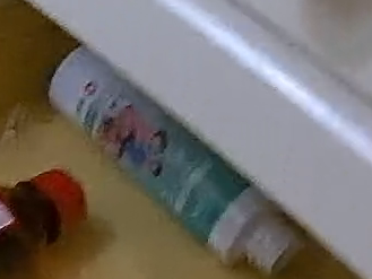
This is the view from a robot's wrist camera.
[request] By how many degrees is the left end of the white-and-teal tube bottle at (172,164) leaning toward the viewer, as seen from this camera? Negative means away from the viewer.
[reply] -21
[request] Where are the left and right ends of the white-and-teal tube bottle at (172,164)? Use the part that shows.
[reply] (60,63) and (282,266)
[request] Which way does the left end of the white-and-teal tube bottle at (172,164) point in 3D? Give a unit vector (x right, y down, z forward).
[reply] (-0.70, -0.62, 0.36)
